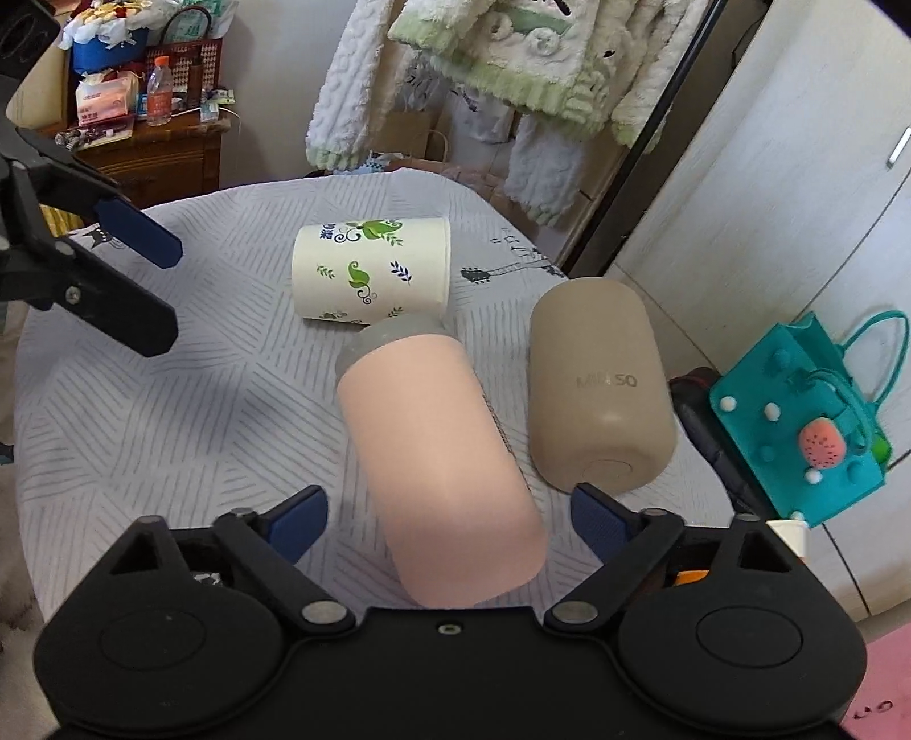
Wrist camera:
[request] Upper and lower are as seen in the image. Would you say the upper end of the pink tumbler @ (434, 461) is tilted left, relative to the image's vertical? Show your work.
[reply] Ends: upper (388, 319); lower (482, 602)
Result: Yes
